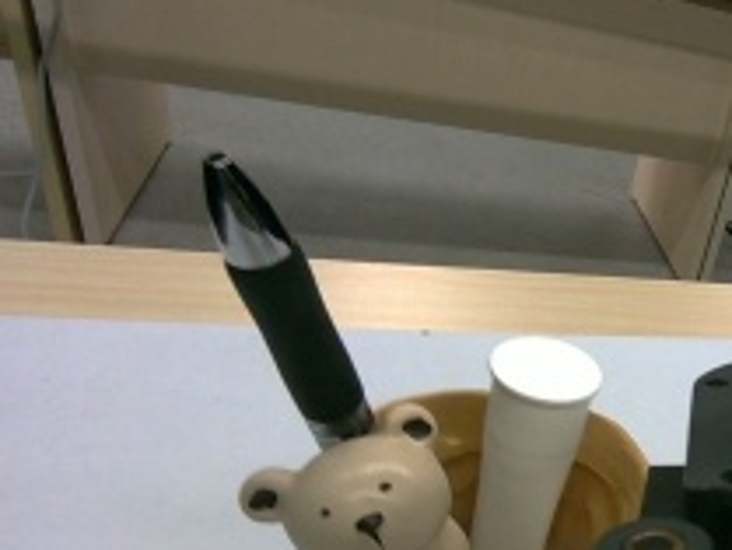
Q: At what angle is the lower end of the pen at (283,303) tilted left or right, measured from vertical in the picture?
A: Right by 26 degrees.
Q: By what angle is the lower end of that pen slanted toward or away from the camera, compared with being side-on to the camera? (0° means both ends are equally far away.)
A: Away by 35 degrees.
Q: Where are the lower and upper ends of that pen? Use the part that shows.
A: (350,437) and (210,155)
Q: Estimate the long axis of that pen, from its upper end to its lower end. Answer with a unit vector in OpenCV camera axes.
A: (0.26, 0.79, 0.55)
